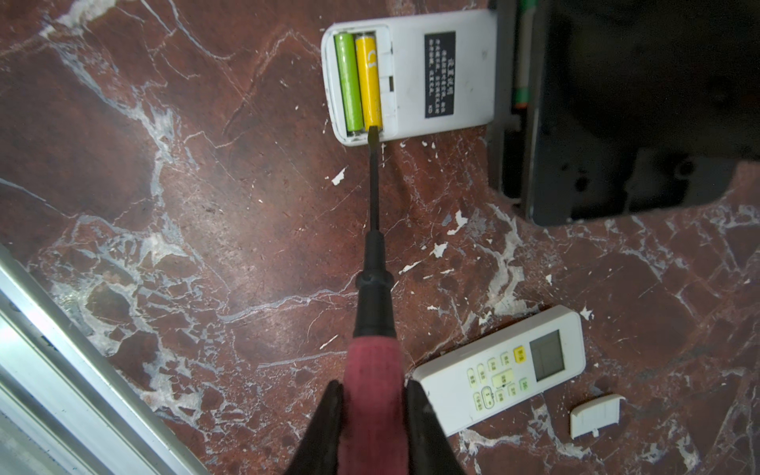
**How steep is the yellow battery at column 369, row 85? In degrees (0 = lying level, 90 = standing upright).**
6 degrees.

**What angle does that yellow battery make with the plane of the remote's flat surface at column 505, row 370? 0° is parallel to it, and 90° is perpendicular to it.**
7 degrees.

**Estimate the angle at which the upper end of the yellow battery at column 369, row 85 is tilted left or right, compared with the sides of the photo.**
4 degrees left.

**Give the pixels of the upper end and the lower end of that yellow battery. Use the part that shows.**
column 365, row 34 and column 373, row 129

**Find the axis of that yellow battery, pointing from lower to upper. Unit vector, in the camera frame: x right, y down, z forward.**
(-0.08, -0.94, -0.34)

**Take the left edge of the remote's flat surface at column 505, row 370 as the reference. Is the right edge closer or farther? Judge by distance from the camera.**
Farther.

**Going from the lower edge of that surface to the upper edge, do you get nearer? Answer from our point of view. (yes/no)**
Yes.

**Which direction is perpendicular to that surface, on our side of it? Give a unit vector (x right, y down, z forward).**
(0.19, 0.20, -0.96)

